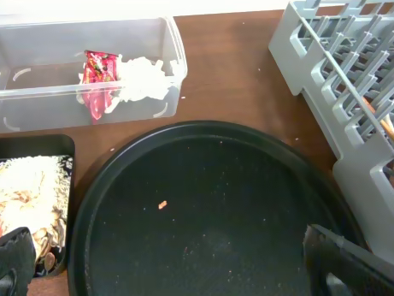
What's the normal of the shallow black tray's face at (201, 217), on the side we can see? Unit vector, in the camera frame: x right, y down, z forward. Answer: x=0.13, y=-0.55, z=-0.83
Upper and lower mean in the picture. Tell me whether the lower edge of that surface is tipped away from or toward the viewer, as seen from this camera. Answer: Toward
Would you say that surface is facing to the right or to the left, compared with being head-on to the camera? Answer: Right
